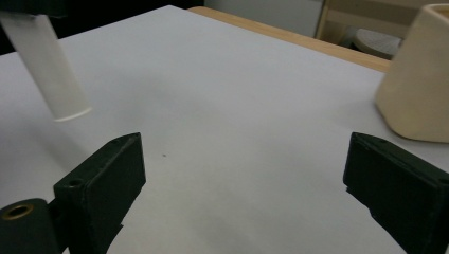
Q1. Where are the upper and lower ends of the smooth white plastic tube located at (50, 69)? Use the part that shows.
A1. (18, 10) and (74, 117)

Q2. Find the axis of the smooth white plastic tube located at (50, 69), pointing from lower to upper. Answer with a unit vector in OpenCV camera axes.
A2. x=-0.18, y=-0.88, z=-0.43

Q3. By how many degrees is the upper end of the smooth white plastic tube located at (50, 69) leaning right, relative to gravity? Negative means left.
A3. 4

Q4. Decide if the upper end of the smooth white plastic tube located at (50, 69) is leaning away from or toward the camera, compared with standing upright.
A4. Away.

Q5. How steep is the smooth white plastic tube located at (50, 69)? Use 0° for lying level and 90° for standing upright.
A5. 70°.

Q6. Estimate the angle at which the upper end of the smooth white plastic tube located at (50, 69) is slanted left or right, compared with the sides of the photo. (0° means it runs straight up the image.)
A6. Left by 28°.

